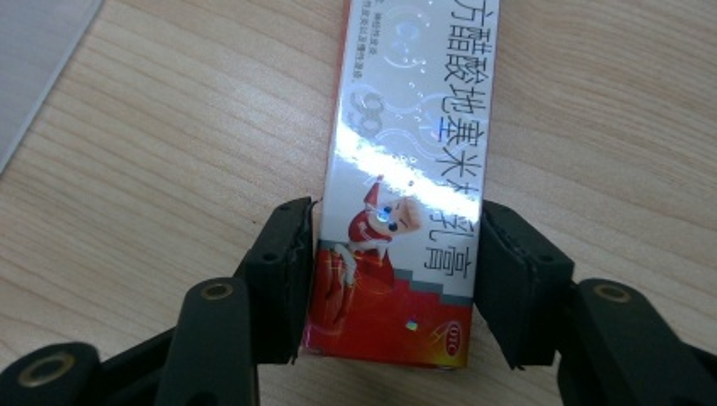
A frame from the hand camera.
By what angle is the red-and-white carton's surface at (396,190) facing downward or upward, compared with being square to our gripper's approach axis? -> 23 deg up
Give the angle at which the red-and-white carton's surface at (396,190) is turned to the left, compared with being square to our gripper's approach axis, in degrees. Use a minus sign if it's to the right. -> 1
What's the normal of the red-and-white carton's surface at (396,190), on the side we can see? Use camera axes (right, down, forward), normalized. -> x=-0.01, y=-0.08, z=-1.00
